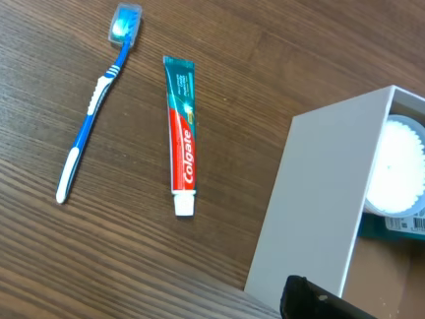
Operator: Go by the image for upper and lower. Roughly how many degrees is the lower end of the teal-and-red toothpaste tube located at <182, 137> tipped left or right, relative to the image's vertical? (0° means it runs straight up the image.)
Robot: right by 2°
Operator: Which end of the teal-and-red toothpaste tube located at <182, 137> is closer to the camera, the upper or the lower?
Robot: lower
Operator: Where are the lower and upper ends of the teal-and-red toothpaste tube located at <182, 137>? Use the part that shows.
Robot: <185, 216> and <179, 55>
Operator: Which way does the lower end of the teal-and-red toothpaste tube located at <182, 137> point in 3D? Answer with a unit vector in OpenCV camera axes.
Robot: (0.05, 0.99, -0.13)
